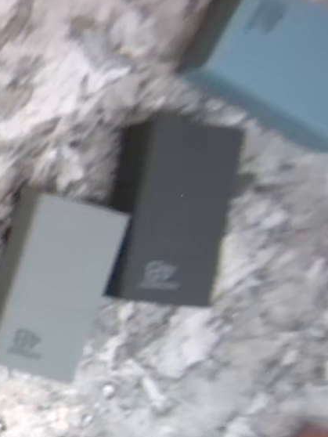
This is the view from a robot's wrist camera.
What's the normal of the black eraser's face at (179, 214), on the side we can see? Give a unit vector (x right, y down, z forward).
(0.66, 0.04, -0.75)
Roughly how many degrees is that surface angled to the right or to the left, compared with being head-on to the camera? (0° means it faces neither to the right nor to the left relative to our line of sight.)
42° to the right.
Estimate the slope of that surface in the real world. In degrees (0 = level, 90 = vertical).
2°.
